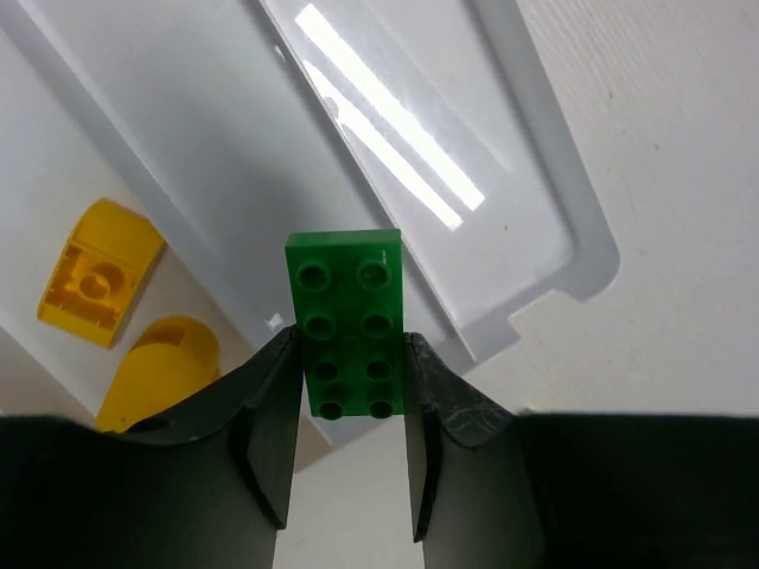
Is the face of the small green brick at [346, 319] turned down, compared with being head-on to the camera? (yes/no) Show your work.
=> Normal (right, down, forward): [0.04, 0.45, -0.89]
Result: Yes
